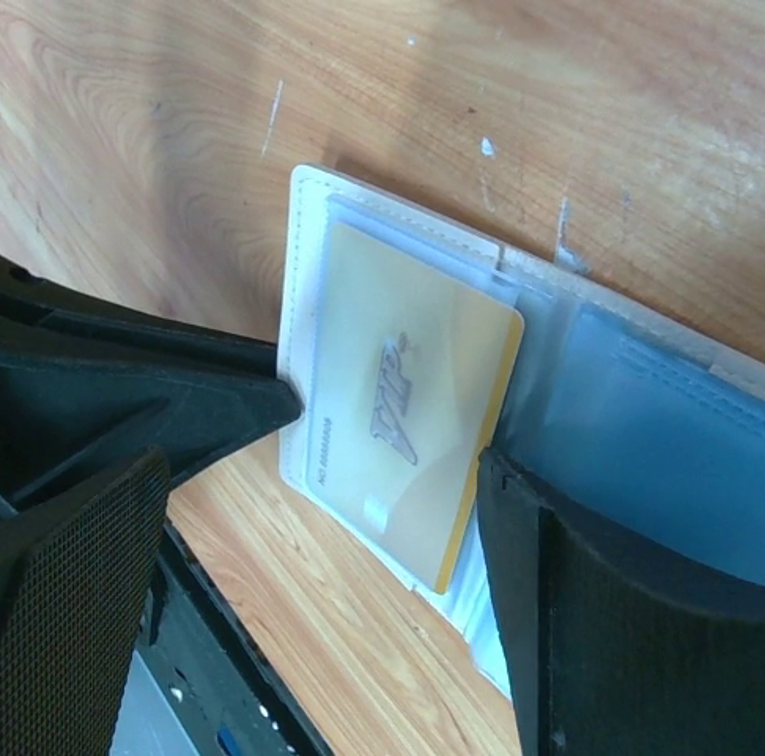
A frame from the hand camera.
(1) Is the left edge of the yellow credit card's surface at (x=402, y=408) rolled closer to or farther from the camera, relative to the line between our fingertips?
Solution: farther
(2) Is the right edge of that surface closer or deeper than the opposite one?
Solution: closer
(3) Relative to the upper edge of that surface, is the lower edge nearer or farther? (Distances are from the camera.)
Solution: farther
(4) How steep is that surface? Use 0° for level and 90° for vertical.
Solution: 5°
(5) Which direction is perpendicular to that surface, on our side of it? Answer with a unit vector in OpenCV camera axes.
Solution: (-0.65, 0.31, -0.69)
